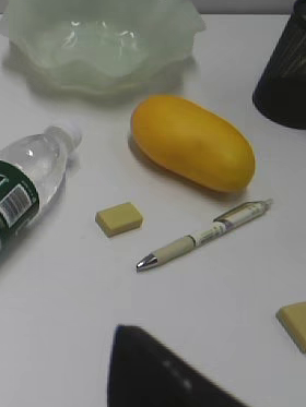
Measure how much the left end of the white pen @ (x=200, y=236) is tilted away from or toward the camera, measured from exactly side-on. 40° toward the camera
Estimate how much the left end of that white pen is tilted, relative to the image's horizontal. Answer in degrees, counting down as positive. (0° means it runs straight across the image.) 27
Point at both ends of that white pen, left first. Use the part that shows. (x=136, y=269) and (x=271, y=200)
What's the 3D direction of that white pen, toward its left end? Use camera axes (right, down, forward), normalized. x=-0.71, y=0.36, z=-0.60
